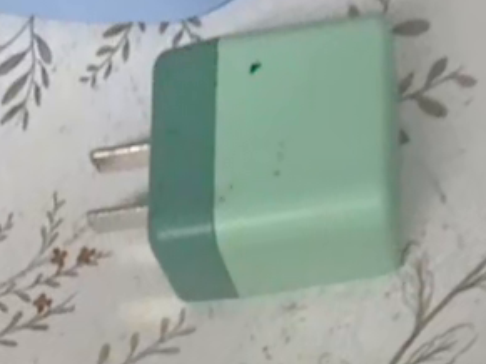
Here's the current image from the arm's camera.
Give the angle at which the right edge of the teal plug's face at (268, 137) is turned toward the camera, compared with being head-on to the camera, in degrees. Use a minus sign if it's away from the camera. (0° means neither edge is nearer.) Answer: 13
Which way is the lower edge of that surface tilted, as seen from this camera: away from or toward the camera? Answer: toward the camera
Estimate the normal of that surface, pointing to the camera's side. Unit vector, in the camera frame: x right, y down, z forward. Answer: (-0.21, -0.51, -0.84)
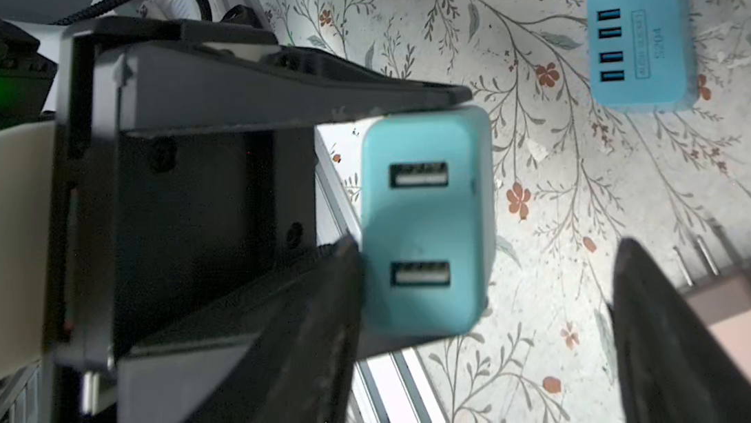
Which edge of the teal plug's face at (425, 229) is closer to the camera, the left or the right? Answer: the right edge
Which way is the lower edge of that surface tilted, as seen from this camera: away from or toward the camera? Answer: away from the camera
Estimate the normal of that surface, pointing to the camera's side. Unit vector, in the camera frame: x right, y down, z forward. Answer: (-0.30, 0.25, -0.92)
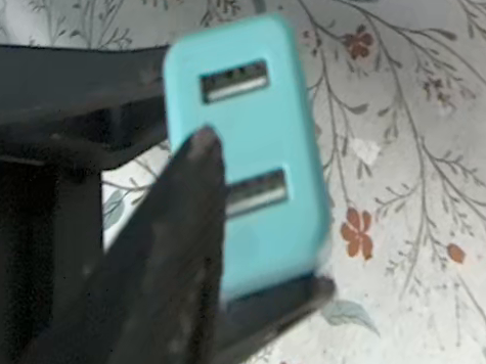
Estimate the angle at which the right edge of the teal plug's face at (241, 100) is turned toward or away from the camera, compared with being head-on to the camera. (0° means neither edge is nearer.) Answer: 4 degrees toward the camera
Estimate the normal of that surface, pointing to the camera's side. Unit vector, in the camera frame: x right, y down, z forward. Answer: (-0.07, -0.13, -0.99)
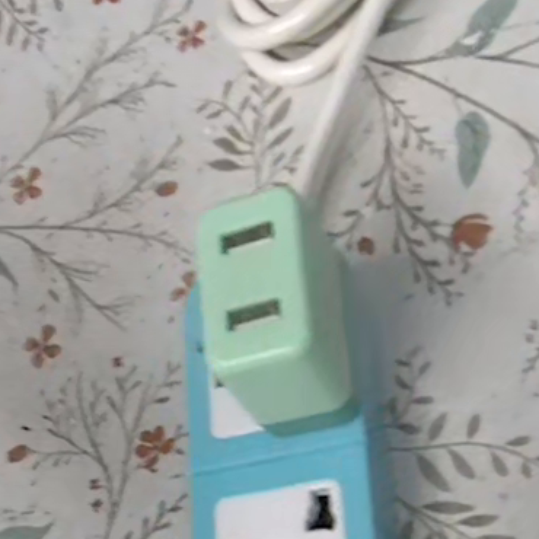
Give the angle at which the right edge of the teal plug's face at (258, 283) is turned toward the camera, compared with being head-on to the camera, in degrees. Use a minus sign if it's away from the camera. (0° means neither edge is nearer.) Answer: 22
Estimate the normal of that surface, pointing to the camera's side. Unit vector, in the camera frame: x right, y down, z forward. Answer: (-0.34, -0.44, -0.83)
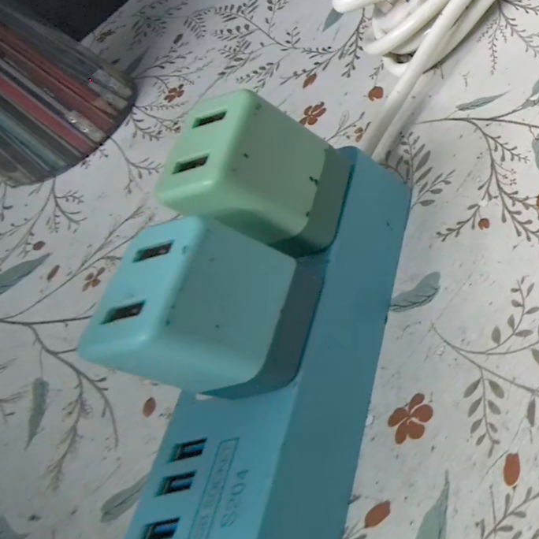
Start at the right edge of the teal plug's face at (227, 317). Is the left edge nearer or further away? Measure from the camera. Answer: nearer
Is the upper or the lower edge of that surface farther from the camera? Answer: the upper edge
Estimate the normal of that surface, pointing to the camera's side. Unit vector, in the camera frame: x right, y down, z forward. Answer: (0.65, -0.17, -0.74)
